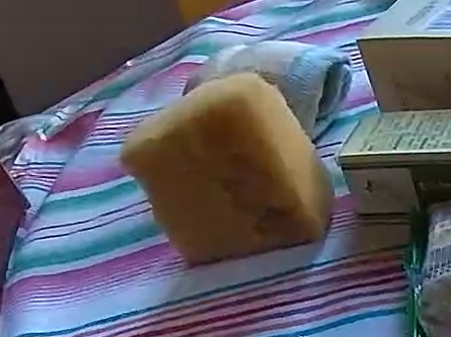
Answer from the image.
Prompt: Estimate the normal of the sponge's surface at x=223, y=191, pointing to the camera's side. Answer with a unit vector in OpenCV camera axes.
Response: x=-0.21, y=0.60, z=-0.78

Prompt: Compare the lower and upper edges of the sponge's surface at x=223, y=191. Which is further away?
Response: the lower edge

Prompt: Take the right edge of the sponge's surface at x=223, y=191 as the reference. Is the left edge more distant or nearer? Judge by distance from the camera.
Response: more distant

